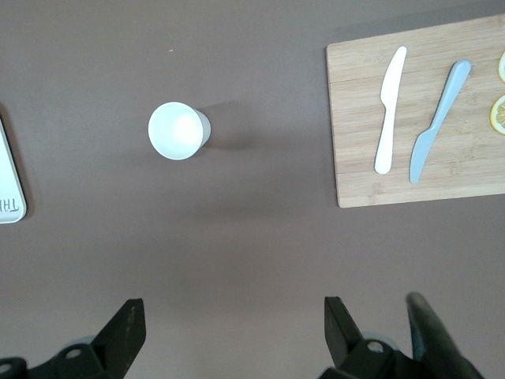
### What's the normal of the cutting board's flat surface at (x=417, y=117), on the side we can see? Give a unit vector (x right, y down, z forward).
(-0.13, 0.24, -0.96)

